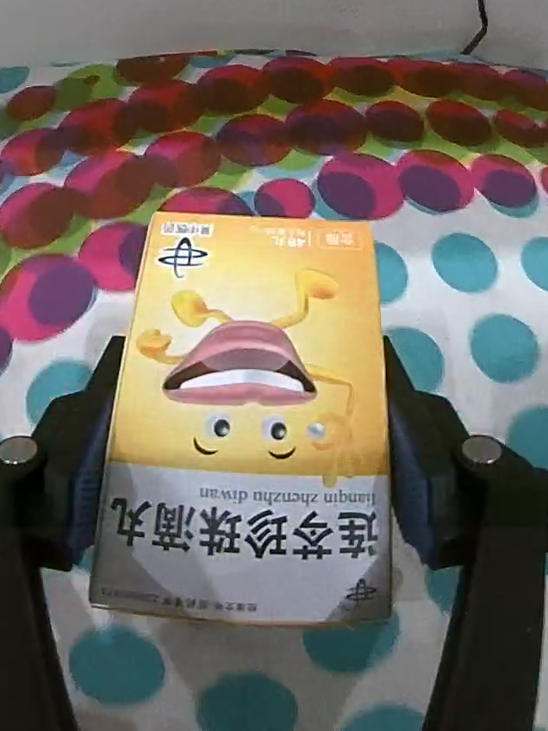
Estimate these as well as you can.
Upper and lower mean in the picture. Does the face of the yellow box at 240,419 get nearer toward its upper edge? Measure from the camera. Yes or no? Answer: No
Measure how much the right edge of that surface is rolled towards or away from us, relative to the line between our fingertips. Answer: 4° towards
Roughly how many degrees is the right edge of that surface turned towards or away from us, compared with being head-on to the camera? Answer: 4° towards
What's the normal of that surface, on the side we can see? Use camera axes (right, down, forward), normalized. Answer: [-0.01, -0.44, -0.90]
